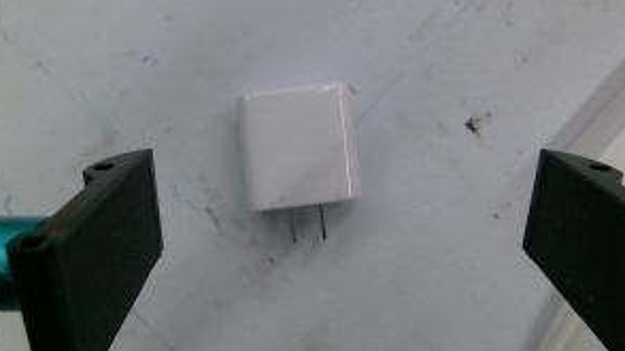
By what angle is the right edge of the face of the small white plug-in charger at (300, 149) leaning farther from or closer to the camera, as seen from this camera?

0 deg

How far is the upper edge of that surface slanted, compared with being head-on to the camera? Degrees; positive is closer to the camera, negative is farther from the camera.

-7

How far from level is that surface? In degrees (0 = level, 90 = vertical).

1 deg

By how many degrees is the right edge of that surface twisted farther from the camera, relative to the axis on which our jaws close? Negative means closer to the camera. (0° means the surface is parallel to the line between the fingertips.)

0

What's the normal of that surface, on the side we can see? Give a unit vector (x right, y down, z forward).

(0.02, -0.06, -1.00)

